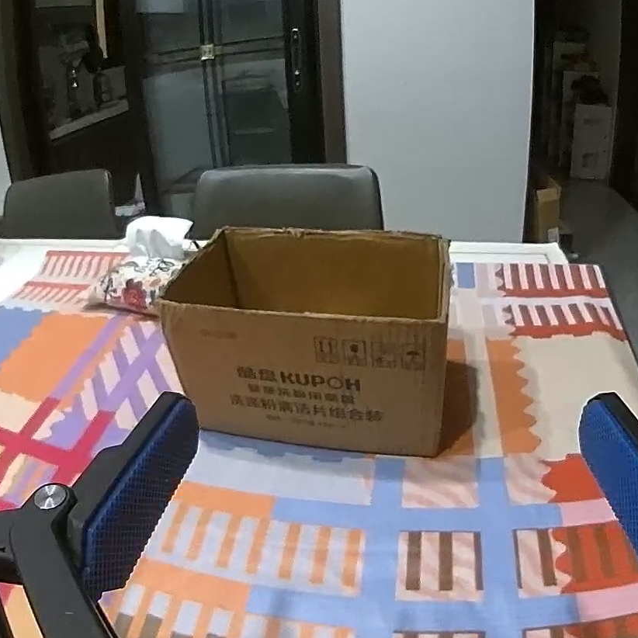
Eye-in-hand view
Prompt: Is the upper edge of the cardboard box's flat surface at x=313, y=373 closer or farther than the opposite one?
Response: closer

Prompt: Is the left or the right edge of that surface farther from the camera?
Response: the left edge

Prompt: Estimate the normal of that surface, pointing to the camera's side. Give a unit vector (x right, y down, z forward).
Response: x=-0.25, y=0.58, z=-0.78

